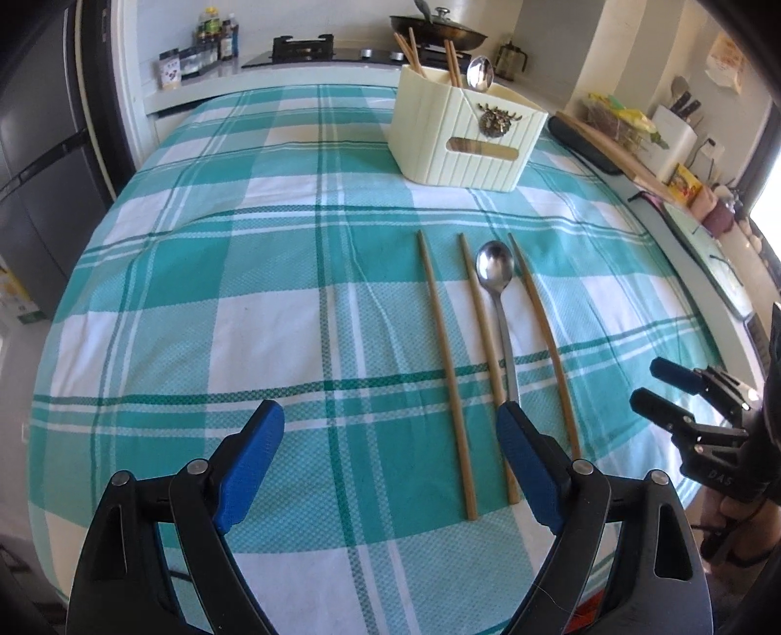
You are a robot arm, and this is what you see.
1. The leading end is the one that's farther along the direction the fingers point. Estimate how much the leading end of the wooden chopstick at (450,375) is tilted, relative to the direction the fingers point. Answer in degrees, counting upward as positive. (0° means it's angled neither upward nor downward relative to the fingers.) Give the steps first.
Ends: upper (419,230); lower (472,520)
Axis, lower to upper (right, down, forward): (-0.09, -0.83, 0.55)
Fingers: (-0.02, -0.25, 0.97)
Result: 42
